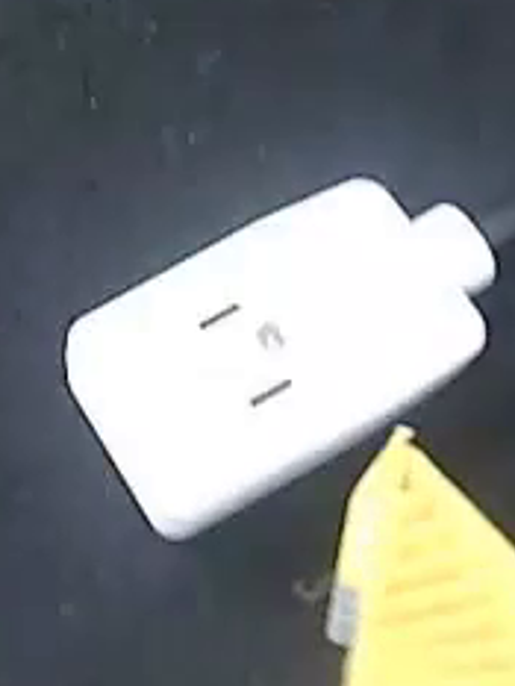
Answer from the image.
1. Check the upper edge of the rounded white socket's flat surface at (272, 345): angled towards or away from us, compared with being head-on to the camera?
Away
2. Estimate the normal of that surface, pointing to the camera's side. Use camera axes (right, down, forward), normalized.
(0.01, -0.28, -0.96)
